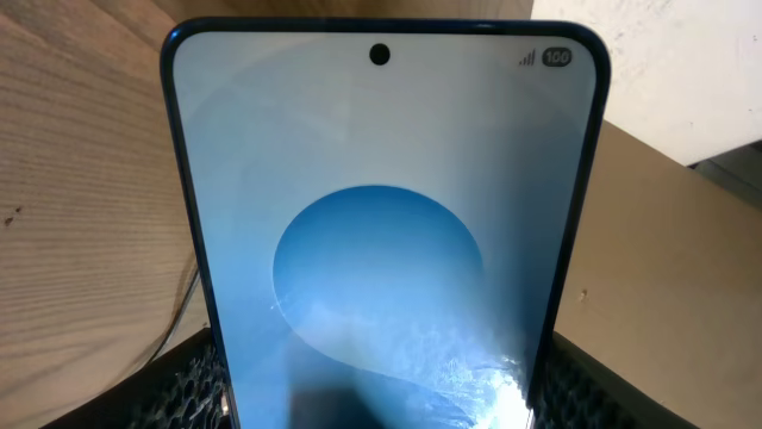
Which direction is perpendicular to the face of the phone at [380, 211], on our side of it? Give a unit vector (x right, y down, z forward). x=-0.06, y=0.35, z=-0.93
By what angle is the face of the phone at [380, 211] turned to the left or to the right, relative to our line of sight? 4 degrees left
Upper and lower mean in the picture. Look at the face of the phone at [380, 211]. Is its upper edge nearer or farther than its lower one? nearer
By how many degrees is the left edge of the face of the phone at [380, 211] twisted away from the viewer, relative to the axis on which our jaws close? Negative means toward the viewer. 3
